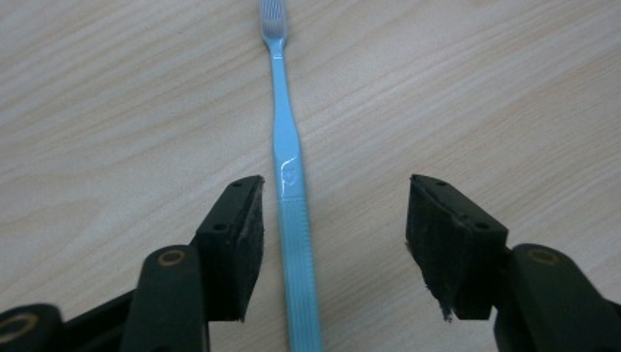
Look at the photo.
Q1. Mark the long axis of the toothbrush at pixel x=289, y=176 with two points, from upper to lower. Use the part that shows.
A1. x=272, y=0 and x=306, y=351

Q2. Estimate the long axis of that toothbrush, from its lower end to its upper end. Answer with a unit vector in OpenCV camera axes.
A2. [-0.10, -0.98, 0.17]

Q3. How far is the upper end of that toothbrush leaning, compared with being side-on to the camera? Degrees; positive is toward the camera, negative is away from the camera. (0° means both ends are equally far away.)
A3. -13

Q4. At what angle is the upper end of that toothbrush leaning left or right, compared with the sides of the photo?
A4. left by 5°

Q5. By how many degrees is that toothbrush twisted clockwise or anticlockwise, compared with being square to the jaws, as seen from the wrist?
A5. anticlockwise by 7°

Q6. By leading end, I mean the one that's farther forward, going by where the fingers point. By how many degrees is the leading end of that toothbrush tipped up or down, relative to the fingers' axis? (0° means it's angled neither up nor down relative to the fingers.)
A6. up by 63°

